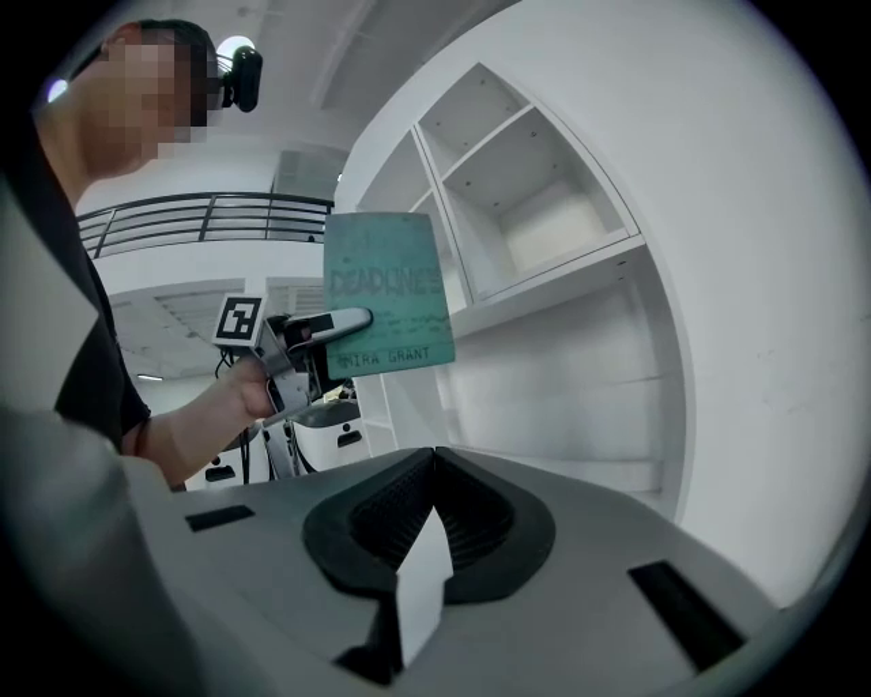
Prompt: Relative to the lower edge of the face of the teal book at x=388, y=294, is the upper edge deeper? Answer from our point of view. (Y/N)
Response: Y

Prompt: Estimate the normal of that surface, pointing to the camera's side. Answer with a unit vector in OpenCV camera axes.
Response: [0.24, -0.15, -0.96]

